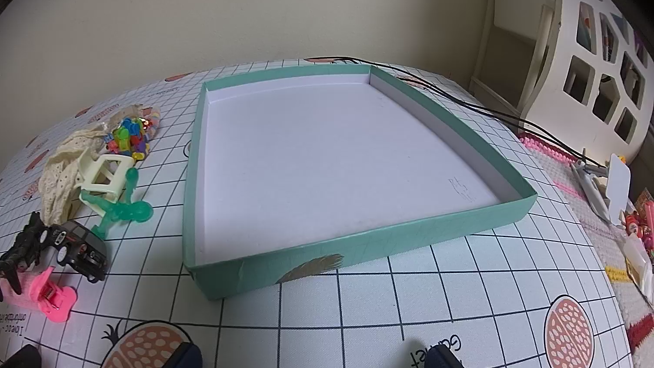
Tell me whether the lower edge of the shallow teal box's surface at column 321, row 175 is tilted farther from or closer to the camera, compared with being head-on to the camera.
closer
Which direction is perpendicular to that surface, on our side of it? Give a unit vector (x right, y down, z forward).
[0.04, -0.78, -0.63]
